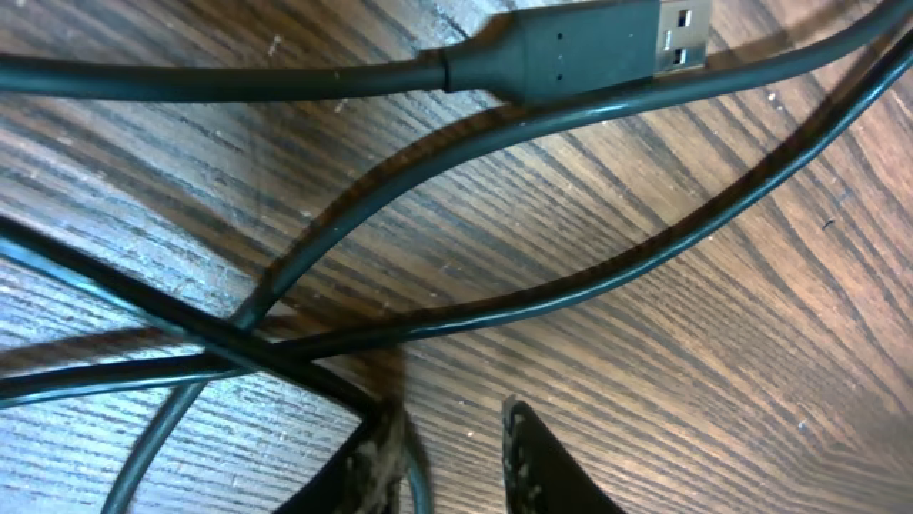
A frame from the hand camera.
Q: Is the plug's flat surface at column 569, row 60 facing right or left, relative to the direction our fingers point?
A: right
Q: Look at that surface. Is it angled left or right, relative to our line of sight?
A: right
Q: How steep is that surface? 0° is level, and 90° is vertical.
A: 1°
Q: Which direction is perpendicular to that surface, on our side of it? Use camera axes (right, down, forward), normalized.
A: (0.25, 0.38, -0.89)
